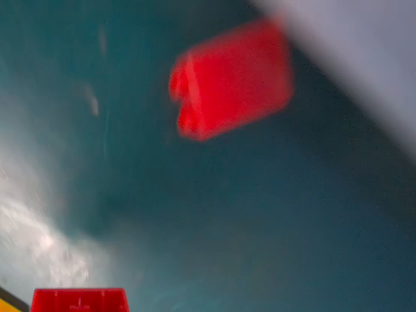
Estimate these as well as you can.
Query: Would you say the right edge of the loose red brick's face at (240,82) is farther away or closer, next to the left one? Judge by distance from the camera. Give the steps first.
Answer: Normal (right, down, forward): [0.43, 0.08, -0.90]
Result: Farther away.
